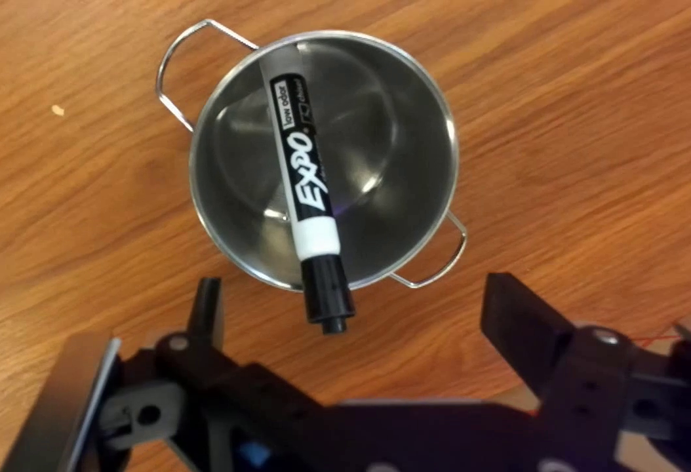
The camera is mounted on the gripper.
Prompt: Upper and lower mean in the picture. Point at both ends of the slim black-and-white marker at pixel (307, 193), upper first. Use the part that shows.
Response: (278, 47) and (334, 333)

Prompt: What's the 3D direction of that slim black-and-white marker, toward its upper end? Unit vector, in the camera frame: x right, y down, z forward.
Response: (-0.20, -0.94, 0.28)

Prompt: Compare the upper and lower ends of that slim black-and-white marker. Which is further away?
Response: upper

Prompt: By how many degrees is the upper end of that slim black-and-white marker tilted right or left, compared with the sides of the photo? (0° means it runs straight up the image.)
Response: left by 11 deg

